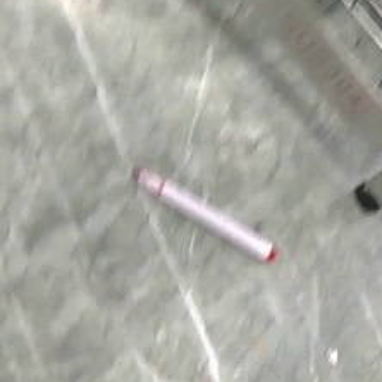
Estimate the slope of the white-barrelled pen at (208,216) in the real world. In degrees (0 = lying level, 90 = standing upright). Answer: 2°
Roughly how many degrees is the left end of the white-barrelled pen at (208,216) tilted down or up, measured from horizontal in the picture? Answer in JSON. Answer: {"direction": "up", "degrees": 31}
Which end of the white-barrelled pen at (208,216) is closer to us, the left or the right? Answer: Left
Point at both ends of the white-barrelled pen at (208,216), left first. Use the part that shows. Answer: (133,172) and (277,257)
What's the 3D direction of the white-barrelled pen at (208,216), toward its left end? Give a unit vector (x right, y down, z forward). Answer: (-0.83, -0.52, -0.22)
